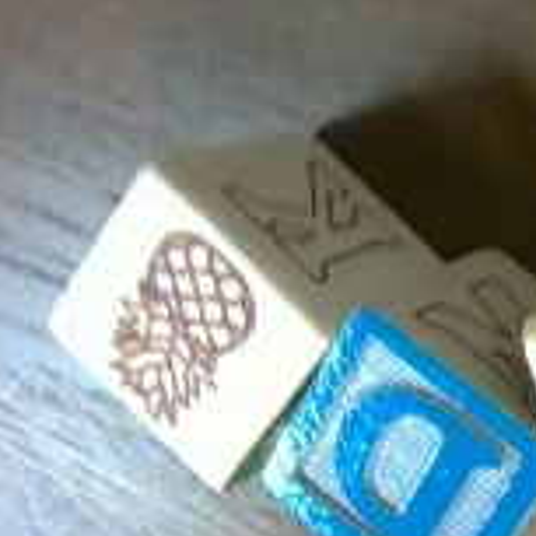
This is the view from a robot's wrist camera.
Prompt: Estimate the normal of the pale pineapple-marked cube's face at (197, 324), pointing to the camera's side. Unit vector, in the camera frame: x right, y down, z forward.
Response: (-0.59, 0.21, -0.78)

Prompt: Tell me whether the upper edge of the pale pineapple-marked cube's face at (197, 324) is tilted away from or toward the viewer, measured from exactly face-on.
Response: Toward the viewer

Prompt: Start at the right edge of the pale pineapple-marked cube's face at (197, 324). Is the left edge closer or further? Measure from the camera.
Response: Further

